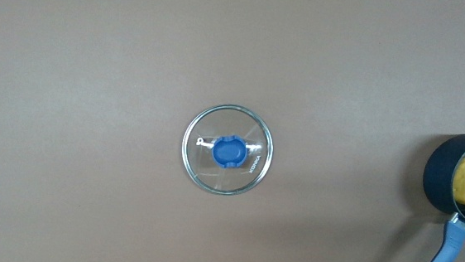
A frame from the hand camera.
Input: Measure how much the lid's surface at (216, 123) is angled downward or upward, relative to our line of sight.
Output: 2 degrees up
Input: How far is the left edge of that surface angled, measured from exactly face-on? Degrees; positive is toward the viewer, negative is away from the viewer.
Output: 2
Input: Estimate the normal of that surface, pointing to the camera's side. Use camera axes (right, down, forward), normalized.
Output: (0.08, -0.01, -1.00)
